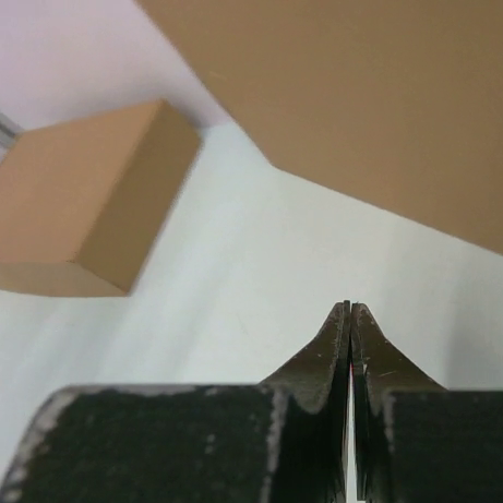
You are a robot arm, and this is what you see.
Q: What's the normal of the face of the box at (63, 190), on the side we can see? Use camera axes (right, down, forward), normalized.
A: [-0.56, -0.49, -0.67]
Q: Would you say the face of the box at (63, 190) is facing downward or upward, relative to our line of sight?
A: up
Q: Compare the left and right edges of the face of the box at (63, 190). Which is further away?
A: left
